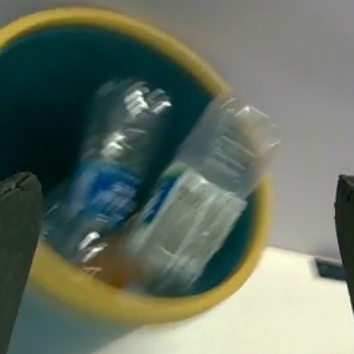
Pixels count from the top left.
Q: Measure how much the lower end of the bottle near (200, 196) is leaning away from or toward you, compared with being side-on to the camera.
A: toward by 9°
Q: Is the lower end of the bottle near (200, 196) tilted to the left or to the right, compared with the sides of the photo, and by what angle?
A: left by 33°
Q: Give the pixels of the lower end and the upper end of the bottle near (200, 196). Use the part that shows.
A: (142, 286) and (257, 109)
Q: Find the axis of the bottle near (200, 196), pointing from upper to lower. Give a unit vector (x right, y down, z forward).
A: x=-0.55, y=0.82, z=-0.16
